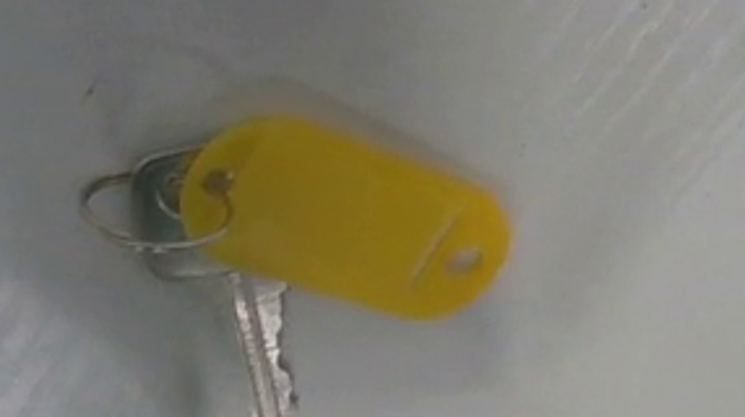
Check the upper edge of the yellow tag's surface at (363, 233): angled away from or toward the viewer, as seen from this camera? Toward the viewer
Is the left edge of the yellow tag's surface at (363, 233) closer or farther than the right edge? Closer
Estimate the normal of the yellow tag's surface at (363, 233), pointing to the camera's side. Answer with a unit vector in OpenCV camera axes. x=0.33, y=0.48, z=-0.81
